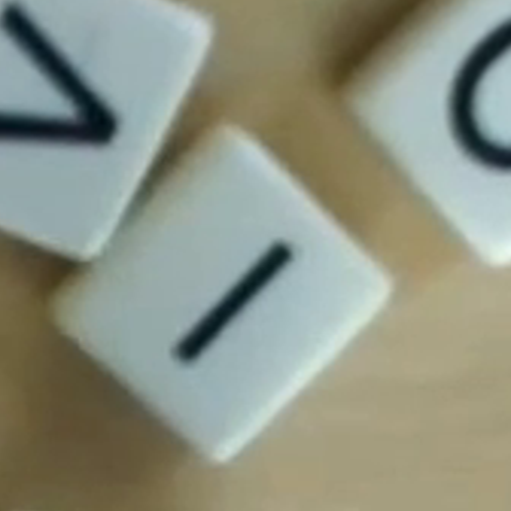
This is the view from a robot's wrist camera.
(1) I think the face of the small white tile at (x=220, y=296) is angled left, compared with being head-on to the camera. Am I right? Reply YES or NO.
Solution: NO
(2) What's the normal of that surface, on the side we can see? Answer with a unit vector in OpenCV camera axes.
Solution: [0.33, 0.27, -0.90]
